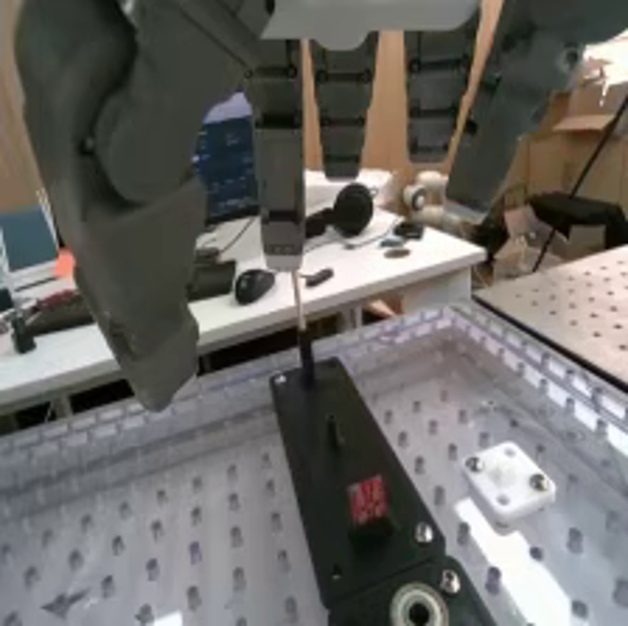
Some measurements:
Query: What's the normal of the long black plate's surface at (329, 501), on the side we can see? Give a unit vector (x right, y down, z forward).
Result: (-0.14, -0.93, -0.35)
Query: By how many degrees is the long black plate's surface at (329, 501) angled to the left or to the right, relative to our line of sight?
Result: 11 degrees to the left
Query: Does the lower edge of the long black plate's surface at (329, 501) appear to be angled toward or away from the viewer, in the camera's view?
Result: toward the viewer
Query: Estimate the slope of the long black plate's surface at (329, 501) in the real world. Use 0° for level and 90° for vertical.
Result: 0 degrees
